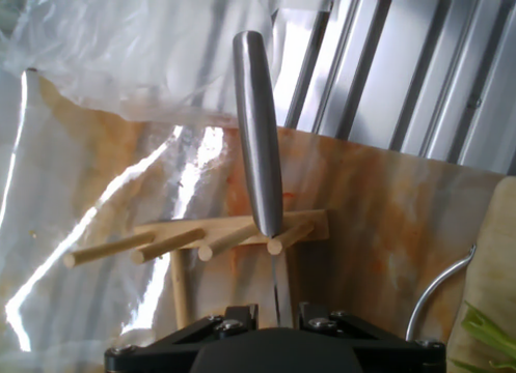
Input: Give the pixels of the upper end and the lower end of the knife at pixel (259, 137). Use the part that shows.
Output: (247, 31) and (269, 237)
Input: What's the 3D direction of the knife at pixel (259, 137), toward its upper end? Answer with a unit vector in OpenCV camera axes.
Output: [-0.11, -0.99, -0.07]
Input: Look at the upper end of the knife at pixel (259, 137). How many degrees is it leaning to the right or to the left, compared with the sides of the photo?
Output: 6° left
